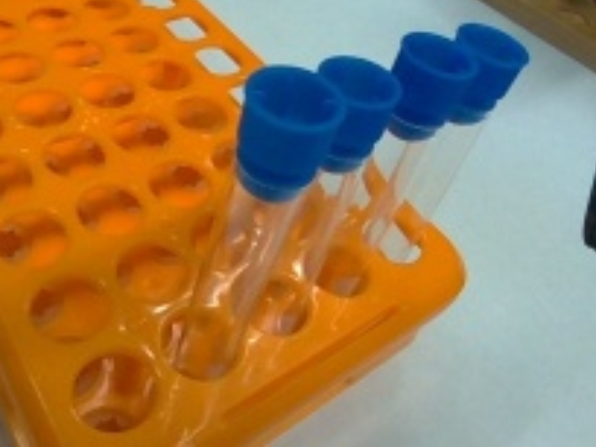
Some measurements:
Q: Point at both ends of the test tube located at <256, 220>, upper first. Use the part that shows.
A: <309, 71> and <198, 380>
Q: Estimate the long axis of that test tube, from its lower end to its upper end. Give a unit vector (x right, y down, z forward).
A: (0.25, -0.56, -0.79)
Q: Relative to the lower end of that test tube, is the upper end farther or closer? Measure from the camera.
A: Closer
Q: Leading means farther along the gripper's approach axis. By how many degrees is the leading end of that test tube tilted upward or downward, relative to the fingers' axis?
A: Down by 63°
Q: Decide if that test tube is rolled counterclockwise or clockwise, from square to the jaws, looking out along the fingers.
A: CW
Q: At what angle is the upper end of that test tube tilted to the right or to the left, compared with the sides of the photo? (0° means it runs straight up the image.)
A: Right by 20°
